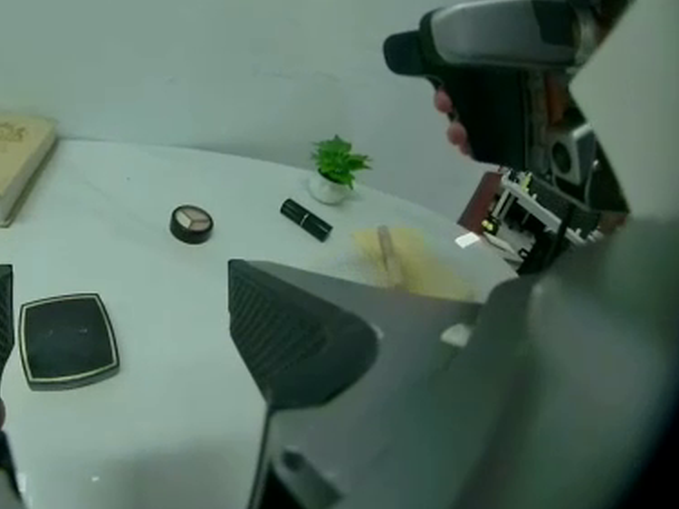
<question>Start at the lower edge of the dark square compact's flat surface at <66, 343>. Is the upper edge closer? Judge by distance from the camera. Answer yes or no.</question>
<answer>no</answer>
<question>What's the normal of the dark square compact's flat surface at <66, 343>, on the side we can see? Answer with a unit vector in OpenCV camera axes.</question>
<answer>[0.50, -0.68, -0.53]</answer>
